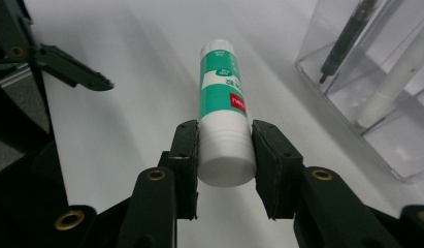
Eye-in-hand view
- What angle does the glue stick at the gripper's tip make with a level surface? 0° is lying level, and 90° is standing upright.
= 13°
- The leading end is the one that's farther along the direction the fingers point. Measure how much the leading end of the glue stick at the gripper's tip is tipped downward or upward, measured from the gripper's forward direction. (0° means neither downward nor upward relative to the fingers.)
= Up by 34°
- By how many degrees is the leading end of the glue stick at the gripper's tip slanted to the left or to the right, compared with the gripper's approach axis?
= Left by 1°
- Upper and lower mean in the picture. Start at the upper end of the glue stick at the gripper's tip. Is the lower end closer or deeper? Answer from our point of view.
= Closer
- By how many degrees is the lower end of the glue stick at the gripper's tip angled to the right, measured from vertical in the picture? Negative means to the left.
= 5
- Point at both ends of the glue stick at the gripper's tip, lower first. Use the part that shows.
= (228, 186) and (215, 39)
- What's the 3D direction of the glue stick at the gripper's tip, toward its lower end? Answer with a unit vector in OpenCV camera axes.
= [0.04, 0.79, -0.62]
